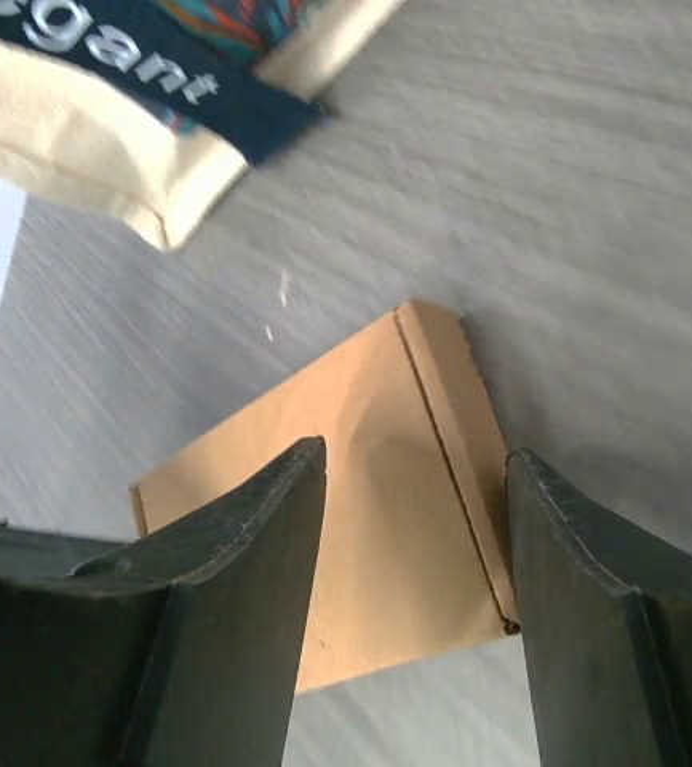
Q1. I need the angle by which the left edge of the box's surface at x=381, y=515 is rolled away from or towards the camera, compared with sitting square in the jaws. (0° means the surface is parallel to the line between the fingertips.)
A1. Away by 35 degrees.

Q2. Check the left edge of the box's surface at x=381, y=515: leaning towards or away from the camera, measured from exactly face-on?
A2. Away.

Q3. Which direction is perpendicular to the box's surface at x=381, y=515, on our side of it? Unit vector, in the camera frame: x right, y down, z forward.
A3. x=-0.67, y=-0.07, z=-0.74

